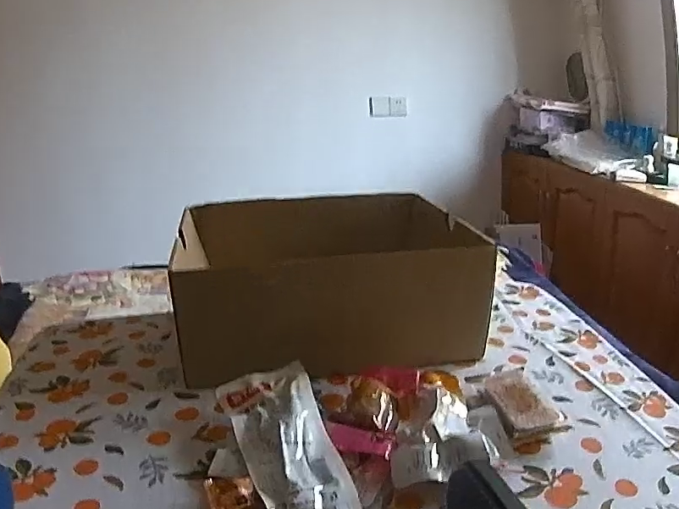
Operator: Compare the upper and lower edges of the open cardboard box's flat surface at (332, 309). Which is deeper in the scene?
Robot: Lower
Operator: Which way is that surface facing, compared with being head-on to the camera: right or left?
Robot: Right
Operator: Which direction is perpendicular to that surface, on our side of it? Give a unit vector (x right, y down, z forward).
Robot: x=0.22, y=0.36, z=-0.91
